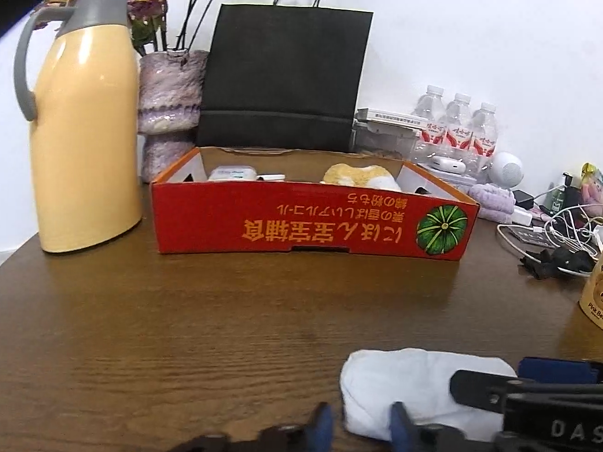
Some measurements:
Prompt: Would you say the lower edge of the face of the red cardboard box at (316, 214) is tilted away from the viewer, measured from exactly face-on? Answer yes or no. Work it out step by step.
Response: Normal (right, down, forward): x=0.09, y=0.41, z=-0.91
Result: Yes.

